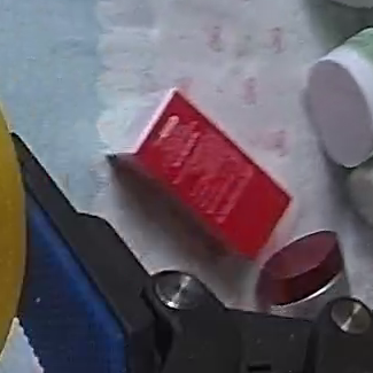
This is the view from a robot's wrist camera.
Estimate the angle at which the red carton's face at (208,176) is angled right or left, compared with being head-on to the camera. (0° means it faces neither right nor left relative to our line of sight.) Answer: Right by 28 deg.
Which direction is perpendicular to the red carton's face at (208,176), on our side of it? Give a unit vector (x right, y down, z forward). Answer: (0.45, 0.06, -0.89)
